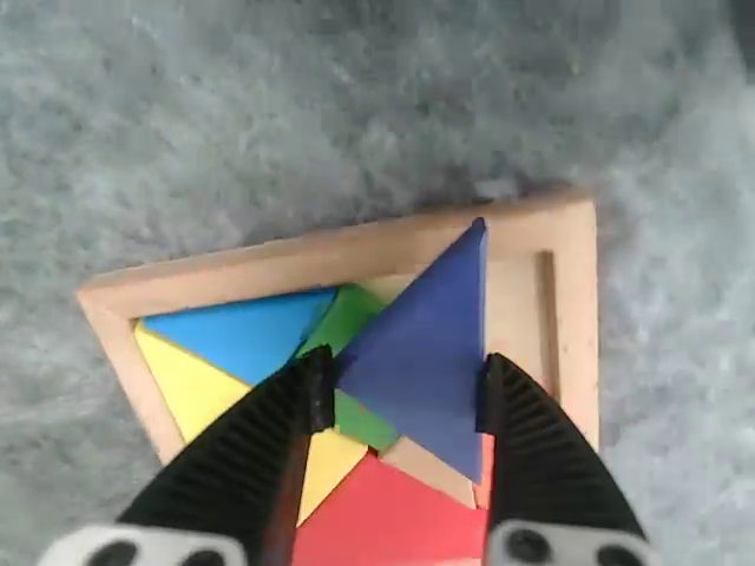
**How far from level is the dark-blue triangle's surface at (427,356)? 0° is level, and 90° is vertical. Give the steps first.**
Normal (right, down, forward): [-0.09, 0.45, -0.89]
Up: [0.04, 0.51, -0.86]
Result: 8 degrees.

